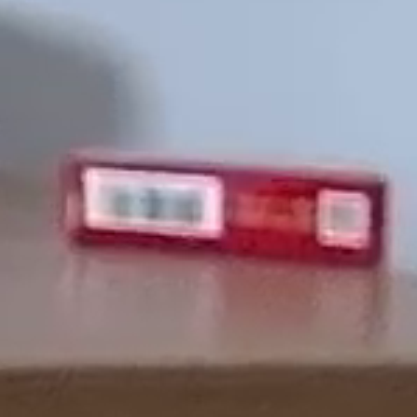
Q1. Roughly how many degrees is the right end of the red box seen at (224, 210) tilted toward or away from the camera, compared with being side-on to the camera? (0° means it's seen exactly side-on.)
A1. 1° toward

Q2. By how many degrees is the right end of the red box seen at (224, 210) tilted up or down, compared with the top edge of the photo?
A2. 6° down

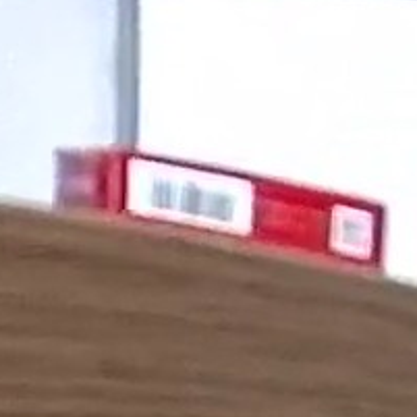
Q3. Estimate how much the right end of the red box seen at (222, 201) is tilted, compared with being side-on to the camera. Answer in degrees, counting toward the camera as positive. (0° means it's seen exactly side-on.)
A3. -21

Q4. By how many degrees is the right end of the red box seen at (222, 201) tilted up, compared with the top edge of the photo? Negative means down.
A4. -12

